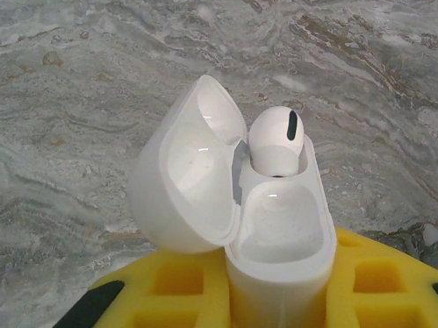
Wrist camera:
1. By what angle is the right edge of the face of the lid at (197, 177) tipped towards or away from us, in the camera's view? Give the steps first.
Normal (right, down, forward): [0.70, -0.38, -0.60]
Result: 45° away
